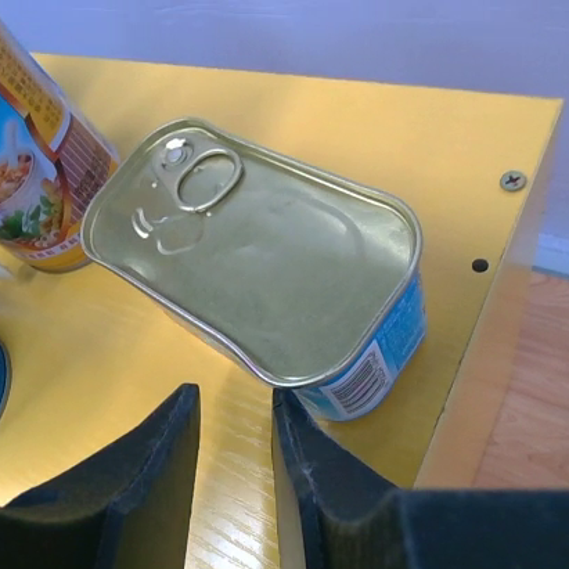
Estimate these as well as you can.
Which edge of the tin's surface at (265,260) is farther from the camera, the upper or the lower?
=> the upper edge
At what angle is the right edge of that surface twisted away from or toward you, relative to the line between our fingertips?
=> 19° toward me
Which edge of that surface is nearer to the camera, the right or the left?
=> the right edge
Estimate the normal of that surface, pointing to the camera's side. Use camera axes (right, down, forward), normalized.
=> [-0.29, -0.42, -0.86]
